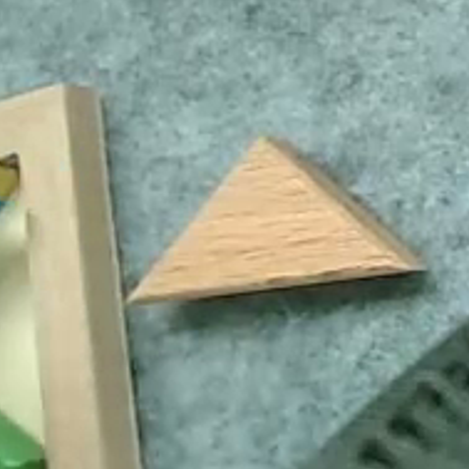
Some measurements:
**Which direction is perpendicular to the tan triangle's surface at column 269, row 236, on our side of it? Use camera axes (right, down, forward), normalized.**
x=-0.53, y=-0.06, z=-0.85

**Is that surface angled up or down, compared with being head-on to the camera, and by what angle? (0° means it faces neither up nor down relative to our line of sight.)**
up by 3°

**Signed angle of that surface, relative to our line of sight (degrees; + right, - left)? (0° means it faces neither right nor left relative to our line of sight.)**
-31

